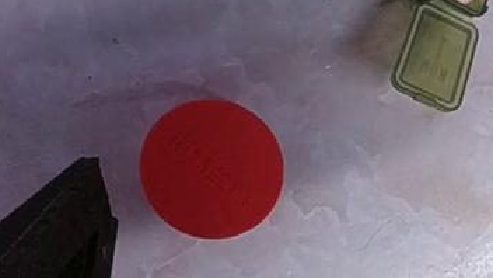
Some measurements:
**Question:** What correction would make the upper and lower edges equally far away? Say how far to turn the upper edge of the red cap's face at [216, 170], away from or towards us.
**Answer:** Turn it away from us by 4°

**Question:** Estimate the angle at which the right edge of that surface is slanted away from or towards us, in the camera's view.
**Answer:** 0°

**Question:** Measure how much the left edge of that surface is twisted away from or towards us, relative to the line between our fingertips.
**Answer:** Towards us by 11°

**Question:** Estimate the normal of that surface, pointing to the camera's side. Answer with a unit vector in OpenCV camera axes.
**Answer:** (0.06, 0.00, -1.00)

